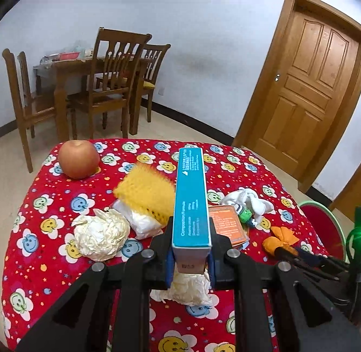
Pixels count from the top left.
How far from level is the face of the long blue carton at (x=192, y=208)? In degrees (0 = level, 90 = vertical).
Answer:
16°
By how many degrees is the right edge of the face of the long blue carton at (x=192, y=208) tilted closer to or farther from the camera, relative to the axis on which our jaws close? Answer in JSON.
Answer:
{"direction": "closer", "degrees": 3}
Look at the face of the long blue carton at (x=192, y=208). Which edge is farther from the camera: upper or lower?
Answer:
Upper
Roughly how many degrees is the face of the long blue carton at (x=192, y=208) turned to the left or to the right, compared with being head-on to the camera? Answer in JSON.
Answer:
{"direction": "left", "degrees": 2}
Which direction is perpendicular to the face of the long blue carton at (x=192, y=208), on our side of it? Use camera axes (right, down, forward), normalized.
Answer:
x=-0.08, y=-0.74, z=-0.66
